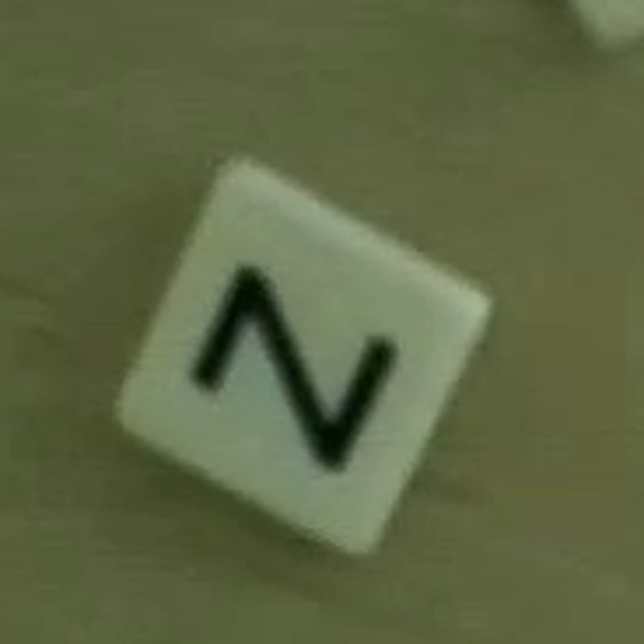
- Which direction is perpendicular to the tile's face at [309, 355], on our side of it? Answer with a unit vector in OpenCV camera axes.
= (-0.21, 0.05, -0.98)
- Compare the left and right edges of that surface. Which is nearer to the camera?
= Right.
